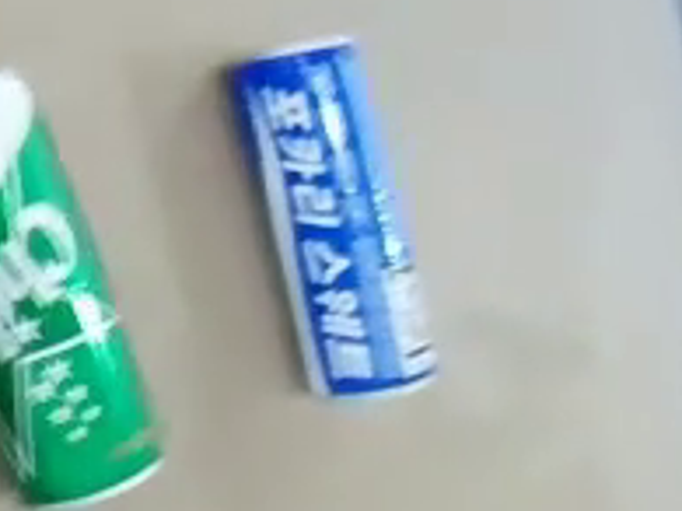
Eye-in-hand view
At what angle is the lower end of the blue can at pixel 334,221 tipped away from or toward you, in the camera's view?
away by 4°
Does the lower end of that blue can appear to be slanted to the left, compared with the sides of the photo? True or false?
false
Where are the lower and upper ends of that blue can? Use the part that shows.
379,396 and 278,50
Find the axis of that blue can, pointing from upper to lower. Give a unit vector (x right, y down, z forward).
[0.24, 0.97, 0.10]
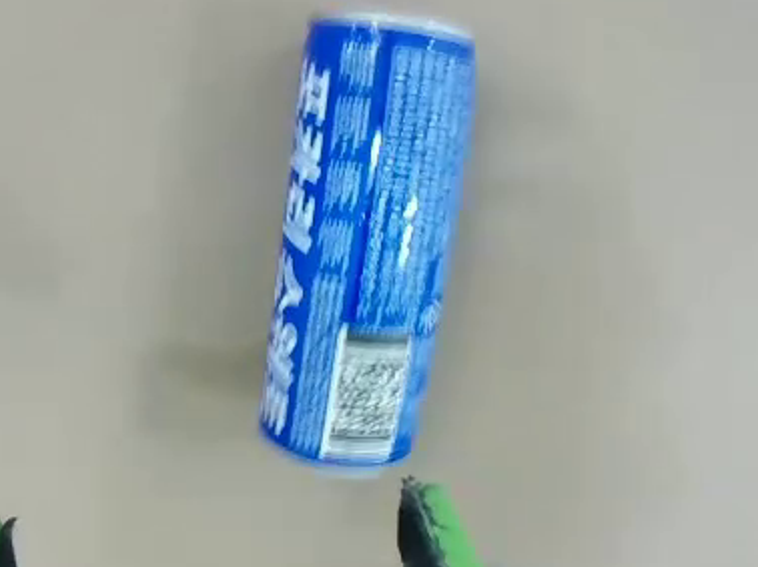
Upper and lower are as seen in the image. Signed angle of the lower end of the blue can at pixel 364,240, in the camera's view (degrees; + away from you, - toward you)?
9
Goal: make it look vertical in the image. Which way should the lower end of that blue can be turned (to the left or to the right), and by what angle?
turn it right by 8°
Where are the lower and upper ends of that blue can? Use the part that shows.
329,464 and 390,15
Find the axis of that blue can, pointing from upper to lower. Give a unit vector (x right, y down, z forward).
[-0.15, 0.97, 0.20]
